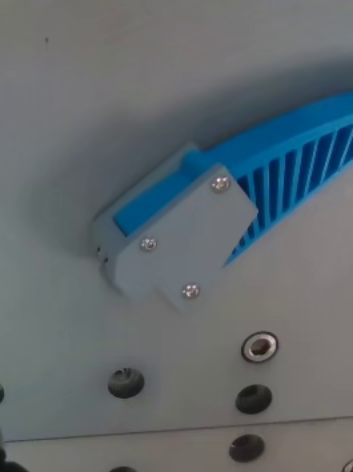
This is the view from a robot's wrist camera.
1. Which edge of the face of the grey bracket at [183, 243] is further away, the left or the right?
the right edge
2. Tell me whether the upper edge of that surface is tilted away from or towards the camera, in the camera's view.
towards the camera
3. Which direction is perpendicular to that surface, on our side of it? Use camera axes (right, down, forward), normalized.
(0.33, 0.35, -0.88)
